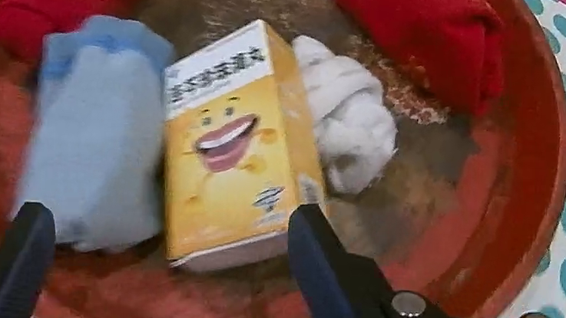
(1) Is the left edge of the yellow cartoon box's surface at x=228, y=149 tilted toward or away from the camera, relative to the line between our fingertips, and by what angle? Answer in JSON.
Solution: {"direction": "away", "degrees": 38}
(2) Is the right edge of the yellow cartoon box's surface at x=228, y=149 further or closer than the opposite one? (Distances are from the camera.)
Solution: closer
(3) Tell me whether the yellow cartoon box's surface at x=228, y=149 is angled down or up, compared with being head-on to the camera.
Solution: up
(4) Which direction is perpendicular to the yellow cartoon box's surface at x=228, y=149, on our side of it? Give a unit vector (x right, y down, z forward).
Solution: x=-0.43, y=-0.32, z=-0.85
